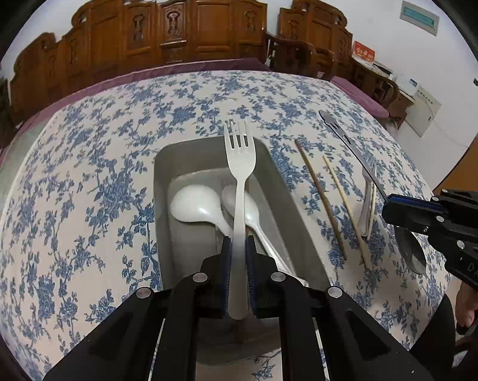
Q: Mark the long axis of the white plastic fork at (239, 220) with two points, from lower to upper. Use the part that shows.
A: (237, 319) and (241, 119)
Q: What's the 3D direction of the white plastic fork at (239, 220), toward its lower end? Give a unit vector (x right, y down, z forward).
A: x=-0.02, y=0.92, z=-0.39
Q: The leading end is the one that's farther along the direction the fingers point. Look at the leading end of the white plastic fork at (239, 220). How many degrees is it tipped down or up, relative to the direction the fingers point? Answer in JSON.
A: {"direction": "up", "degrees": 53}
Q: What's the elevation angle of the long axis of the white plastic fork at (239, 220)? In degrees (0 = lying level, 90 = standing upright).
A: 13 degrees
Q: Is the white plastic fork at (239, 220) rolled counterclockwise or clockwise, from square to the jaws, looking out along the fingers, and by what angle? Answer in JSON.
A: {"direction": "clockwise", "degrees": 1}
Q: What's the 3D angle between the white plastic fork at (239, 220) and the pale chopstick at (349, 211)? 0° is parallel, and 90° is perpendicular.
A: 14 degrees
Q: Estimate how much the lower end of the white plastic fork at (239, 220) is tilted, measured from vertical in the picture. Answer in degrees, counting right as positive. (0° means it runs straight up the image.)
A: -1
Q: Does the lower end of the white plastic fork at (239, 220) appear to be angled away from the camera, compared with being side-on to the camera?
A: no
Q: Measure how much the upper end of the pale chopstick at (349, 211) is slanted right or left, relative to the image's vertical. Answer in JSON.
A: {"direction": "left", "degrees": 22}
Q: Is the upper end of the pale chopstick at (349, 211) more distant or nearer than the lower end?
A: more distant
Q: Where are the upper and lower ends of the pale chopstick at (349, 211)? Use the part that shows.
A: (323, 155) and (369, 270)
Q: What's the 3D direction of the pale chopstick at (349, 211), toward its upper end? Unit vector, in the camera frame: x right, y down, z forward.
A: x=-0.13, y=-0.82, z=0.55
